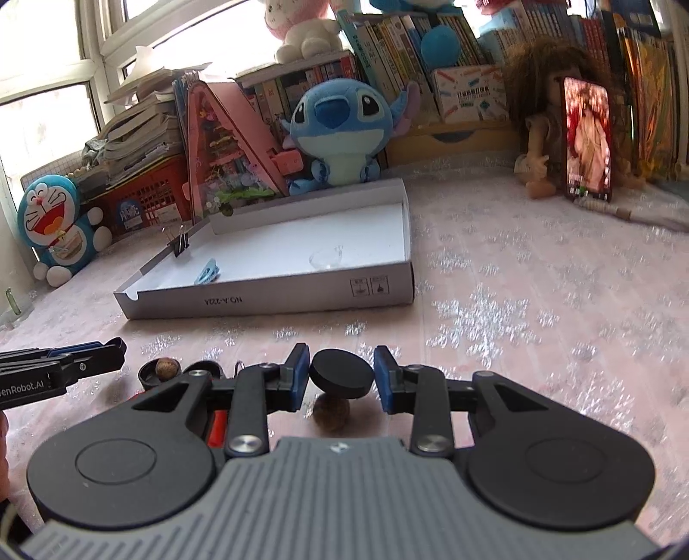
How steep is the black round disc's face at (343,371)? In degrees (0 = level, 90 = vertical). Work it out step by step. Normal (right, down, forward): (0.39, -0.85, -0.36)
Up: (-0.20, -0.83, -0.52)
Result: 36°
